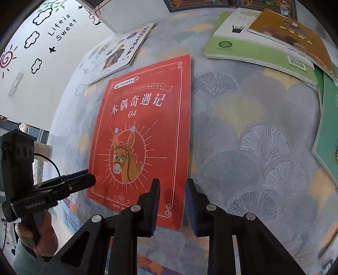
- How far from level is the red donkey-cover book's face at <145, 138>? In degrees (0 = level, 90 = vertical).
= 1 degree.
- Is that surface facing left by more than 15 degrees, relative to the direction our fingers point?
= Yes.
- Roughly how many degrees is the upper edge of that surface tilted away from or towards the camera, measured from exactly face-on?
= 18 degrees away.
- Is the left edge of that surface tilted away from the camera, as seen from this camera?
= Yes.
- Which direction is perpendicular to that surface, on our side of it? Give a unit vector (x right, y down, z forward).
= (-0.41, -0.27, -0.87)
